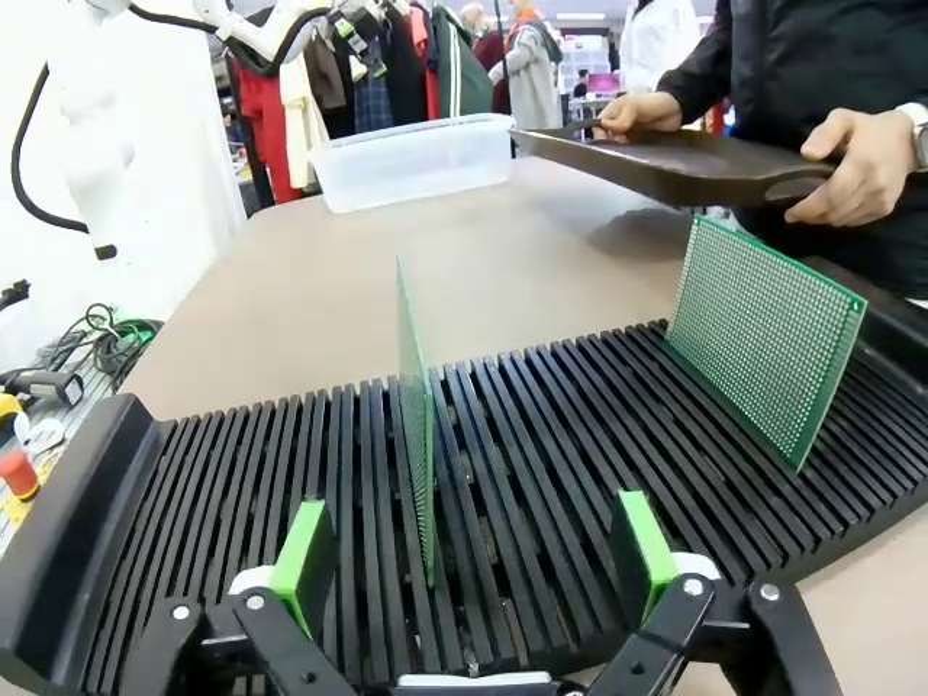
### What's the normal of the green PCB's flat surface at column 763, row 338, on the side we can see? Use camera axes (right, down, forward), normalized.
[-0.98, 0.01, -0.19]

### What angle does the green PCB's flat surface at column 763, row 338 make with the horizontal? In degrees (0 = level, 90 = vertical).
78°.

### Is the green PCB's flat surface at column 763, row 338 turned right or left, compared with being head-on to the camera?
Left.

